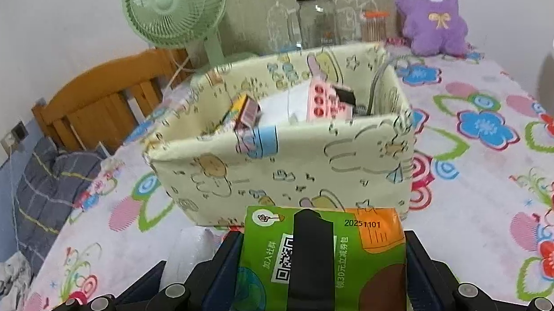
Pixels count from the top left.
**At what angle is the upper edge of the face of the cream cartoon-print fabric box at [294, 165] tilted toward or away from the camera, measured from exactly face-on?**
toward by 43 deg

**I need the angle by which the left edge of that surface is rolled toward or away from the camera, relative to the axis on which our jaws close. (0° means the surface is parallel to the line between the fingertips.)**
away by 2 deg

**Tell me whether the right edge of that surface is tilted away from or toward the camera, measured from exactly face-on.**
toward

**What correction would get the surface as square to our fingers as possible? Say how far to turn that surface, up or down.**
turn it up by 28 deg

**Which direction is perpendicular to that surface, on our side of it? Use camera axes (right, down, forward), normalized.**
(-0.15, 0.65, -0.75)

